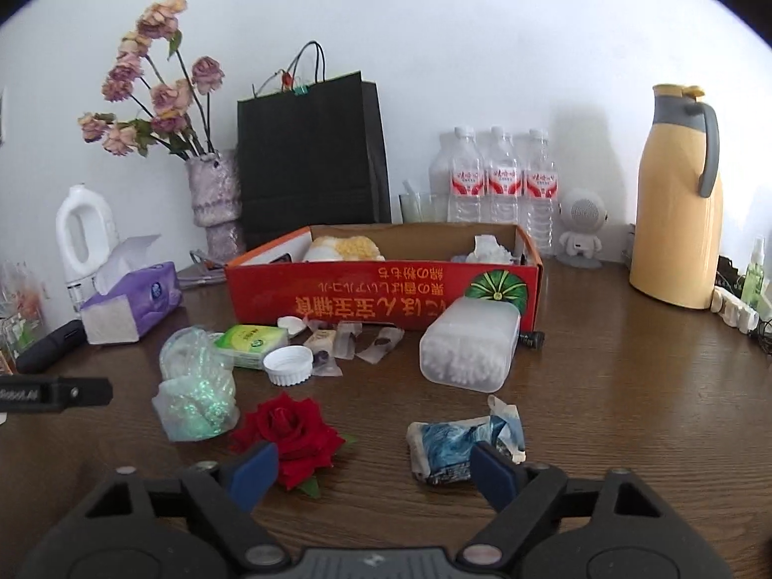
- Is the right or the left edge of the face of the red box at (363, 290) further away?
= left
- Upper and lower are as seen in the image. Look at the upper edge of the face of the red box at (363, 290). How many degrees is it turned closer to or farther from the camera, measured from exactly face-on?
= closer by 23 degrees
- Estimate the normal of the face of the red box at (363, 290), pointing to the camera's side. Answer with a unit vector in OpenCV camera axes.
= (-0.23, 0.38, -0.90)
